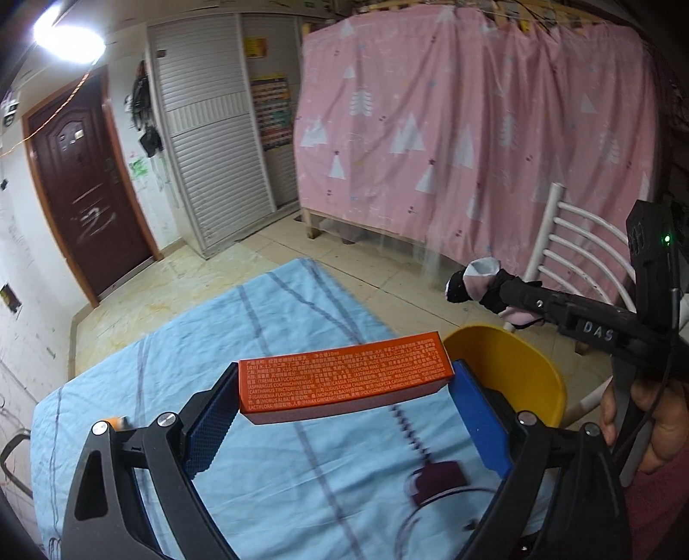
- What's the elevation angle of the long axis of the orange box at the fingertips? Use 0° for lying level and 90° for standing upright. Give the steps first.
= Ends: left (237, 395); right (449, 356)
Axis, right to left (right, down, forward): x=-0.97, y=0.12, z=-0.19
Up: x=-0.10, y=-0.78, z=-0.62
Result: 7 deg
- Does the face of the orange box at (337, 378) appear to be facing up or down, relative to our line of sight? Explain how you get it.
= Normal (right, down, forward): x=0.06, y=-0.67, z=-0.74
Result: Up
